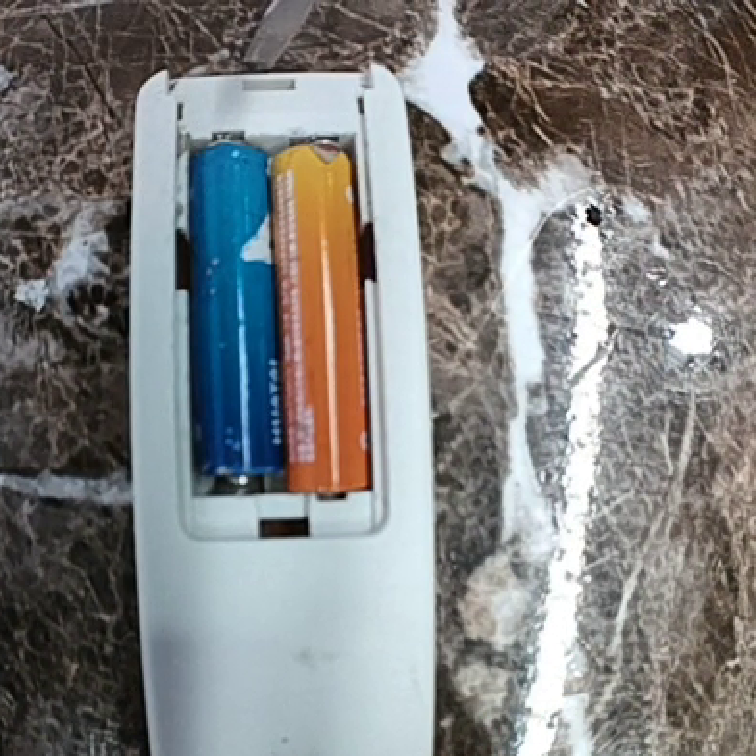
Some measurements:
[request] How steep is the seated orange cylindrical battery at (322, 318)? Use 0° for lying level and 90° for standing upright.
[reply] 0°
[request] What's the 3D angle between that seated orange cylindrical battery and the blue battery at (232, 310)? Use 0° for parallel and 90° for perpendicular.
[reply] 1°
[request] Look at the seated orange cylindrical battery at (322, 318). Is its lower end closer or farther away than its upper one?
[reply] closer
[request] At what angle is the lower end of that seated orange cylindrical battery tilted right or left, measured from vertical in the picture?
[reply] 4° right
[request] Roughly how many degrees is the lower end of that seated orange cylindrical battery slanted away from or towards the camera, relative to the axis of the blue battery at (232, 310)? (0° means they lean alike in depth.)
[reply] 0°
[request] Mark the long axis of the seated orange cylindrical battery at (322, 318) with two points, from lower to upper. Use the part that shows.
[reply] (334, 493) and (308, 143)
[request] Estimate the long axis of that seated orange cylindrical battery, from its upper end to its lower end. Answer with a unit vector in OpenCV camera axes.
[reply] [0.07, 0.99, -0.12]
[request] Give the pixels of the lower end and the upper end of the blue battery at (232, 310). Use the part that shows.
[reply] (239, 478) and (227, 142)
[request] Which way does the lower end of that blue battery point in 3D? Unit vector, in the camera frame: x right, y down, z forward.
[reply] [0.06, 0.99, -0.12]
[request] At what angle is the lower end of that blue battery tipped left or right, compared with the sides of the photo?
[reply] 2° right
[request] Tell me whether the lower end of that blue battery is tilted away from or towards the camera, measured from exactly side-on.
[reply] towards
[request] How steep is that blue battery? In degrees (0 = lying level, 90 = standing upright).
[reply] 0°
